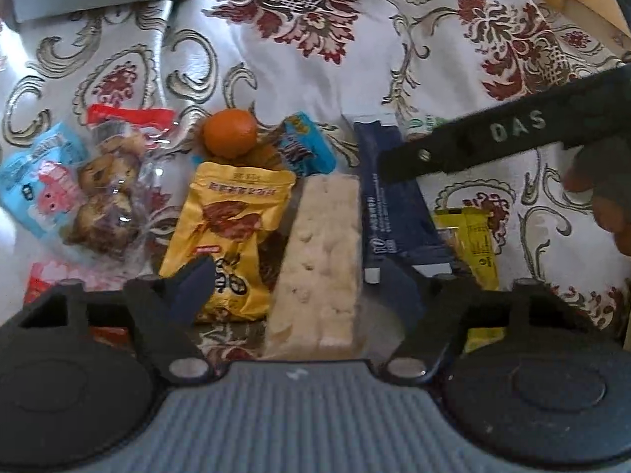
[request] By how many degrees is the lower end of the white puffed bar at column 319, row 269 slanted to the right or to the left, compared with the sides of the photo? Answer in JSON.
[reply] {"direction": "left", "degrees": 9}
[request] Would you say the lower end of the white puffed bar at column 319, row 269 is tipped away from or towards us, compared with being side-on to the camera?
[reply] Towards
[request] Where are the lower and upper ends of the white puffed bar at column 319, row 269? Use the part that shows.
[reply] column 303, row 365 and column 334, row 172
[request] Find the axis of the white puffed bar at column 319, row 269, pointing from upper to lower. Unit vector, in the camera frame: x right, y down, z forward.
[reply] [-0.12, 0.65, -0.75]
